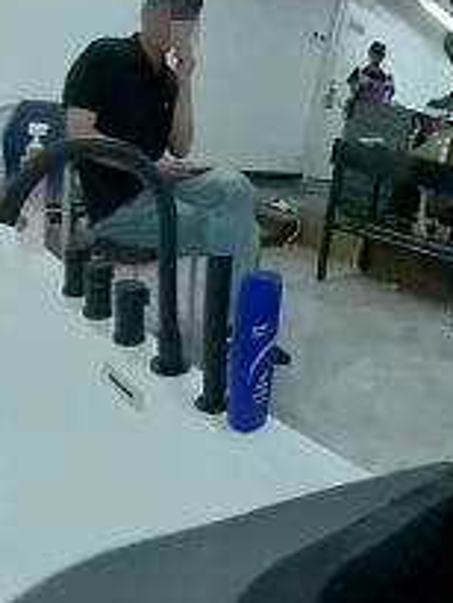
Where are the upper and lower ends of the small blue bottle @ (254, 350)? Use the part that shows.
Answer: (264, 270) and (247, 431)
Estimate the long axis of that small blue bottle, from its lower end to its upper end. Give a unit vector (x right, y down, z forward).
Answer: x=0.10, y=-0.91, z=-0.40
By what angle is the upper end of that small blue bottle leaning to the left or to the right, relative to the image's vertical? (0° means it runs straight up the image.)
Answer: 6° right
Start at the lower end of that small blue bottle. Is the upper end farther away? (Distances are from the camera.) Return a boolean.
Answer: false
